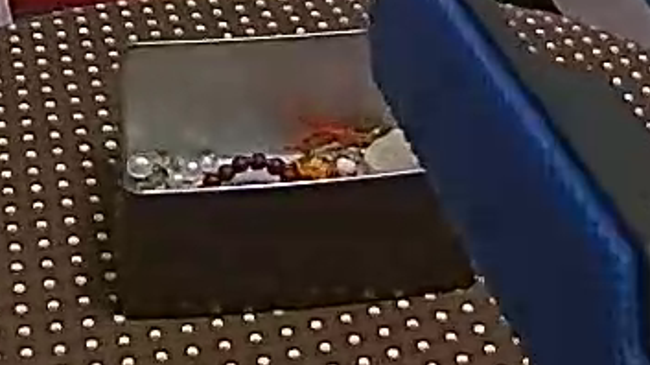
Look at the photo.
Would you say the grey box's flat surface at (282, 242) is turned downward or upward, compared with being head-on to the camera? downward
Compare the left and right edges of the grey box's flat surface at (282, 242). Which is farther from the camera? the right edge
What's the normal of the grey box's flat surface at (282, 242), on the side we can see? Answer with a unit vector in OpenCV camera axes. (0.20, 0.66, -0.72)
